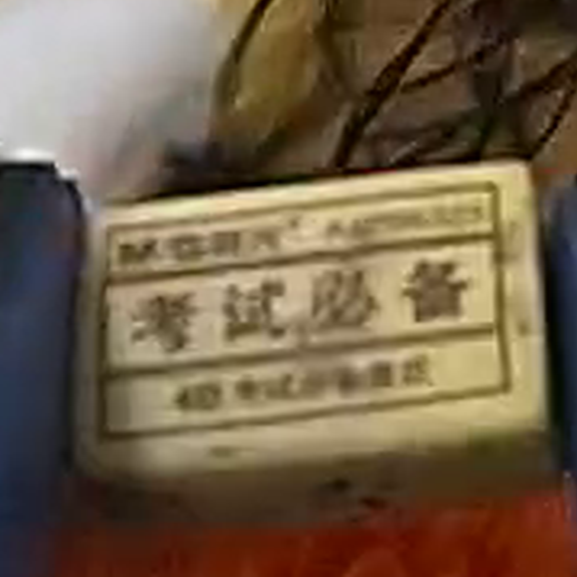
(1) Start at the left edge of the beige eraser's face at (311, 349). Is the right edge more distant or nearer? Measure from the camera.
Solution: nearer
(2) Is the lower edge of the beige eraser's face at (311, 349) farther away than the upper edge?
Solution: no
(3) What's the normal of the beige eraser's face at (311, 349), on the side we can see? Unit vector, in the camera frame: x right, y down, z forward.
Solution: [-0.17, -0.56, -0.81]
